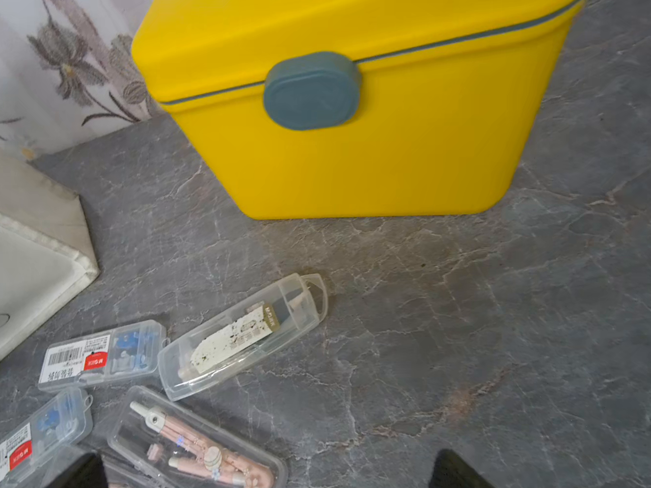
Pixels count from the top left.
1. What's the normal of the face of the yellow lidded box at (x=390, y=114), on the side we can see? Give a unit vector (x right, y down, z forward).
x=-0.10, y=0.88, z=-0.46
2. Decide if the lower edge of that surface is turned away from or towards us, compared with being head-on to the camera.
away
